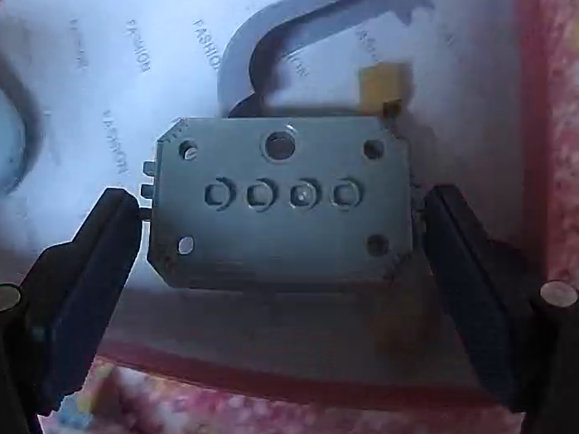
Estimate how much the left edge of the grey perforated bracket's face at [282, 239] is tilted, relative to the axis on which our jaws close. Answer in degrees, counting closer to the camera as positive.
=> -4
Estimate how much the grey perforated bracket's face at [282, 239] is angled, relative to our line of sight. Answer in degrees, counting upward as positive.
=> 7
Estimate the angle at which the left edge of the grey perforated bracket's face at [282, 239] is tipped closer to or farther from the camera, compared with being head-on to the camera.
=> 4° farther from the camera
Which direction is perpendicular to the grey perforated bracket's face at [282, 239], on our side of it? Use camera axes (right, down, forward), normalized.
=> x=-0.06, y=-0.16, z=-0.98
